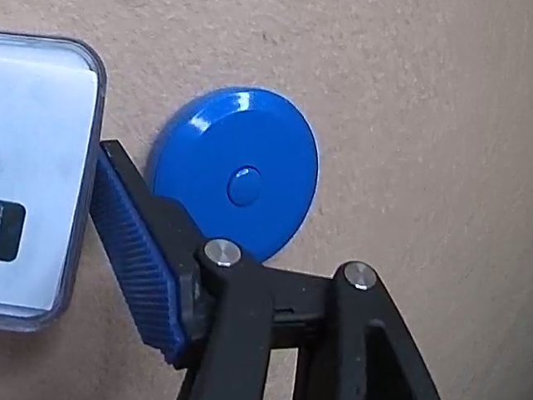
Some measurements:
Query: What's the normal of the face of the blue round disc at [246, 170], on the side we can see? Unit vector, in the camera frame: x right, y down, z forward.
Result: x=0.48, y=0.24, z=-0.85
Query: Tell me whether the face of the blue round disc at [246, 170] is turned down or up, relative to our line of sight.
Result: Down
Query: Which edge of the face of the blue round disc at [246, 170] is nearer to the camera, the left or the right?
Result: Left
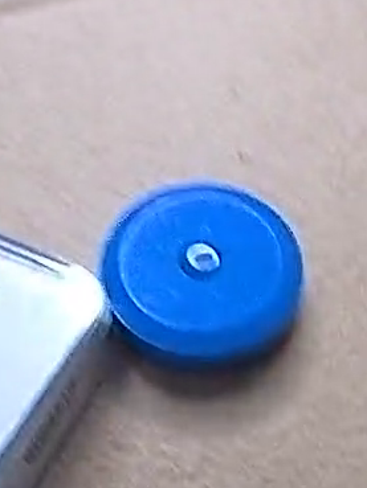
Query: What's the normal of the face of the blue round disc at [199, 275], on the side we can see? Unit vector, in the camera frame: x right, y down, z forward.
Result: x=-0.06, y=-0.54, z=-0.84
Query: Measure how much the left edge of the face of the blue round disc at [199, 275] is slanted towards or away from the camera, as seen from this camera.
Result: 3 degrees away
